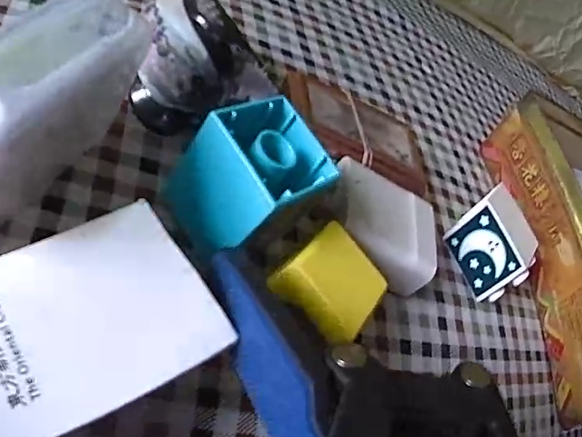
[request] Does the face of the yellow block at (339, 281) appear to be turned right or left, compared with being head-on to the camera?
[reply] Right.
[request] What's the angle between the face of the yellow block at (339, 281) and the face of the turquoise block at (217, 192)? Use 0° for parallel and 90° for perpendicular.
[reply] 89 degrees.
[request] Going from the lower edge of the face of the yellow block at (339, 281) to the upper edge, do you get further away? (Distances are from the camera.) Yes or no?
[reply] Yes.
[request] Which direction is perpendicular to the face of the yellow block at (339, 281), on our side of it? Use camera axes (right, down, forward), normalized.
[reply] x=0.51, y=-0.49, z=-0.70
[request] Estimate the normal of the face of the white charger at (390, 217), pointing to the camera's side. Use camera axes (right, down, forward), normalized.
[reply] x=0.52, y=-0.50, z=-0.69
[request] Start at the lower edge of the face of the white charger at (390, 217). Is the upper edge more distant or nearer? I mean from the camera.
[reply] More distant.
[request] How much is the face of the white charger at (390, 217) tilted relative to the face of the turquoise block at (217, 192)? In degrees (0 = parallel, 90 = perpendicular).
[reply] 89 degrees.
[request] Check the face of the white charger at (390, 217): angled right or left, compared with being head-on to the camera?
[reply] Right.
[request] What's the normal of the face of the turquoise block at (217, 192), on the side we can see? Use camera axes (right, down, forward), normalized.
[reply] x=-0.62, y=0.32, z=-0.72
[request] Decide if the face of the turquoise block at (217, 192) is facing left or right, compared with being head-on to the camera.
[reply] Left.
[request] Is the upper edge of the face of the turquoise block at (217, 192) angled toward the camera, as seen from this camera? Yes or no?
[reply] Yes.
